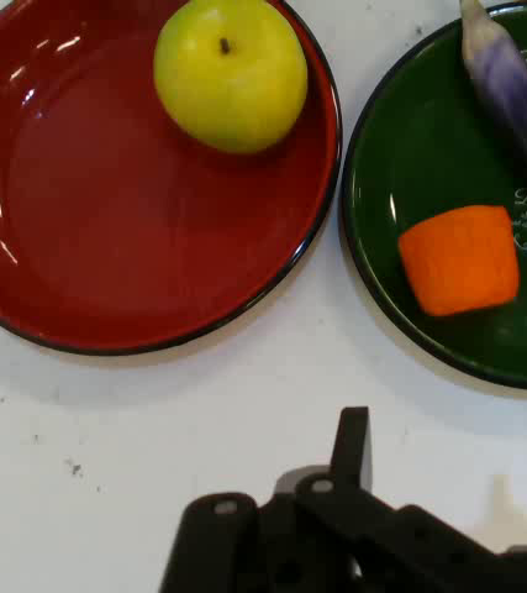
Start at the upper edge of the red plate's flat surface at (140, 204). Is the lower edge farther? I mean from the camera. no
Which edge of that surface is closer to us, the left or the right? the right edge
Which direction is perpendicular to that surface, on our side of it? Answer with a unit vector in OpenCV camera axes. [-0.22, -0.23, -0.95]
